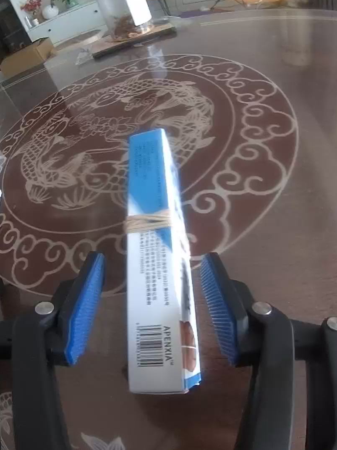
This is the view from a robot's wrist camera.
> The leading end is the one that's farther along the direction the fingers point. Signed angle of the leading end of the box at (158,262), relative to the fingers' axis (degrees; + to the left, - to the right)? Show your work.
Ends: upper (150,129); lower (166,393)
Axis, lower to upper (right, down, forward): (-0.08, -0.85, 0.52)
Fingers: (-0.06, -0.38, 0.92)
Result: 3
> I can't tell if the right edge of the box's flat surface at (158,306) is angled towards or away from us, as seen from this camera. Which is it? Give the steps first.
Normal (right, down, forward): (-0.20, -0.49, -0.85)
Result: Towards us.
